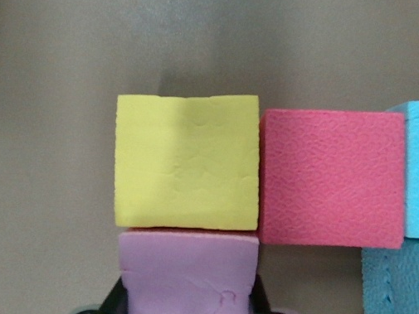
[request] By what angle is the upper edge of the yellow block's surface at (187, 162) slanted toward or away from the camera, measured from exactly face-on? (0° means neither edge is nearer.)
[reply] Away by 6°.
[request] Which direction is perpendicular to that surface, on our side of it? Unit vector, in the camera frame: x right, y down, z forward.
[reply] x=-0.03, y=-0.13, z=-0.99
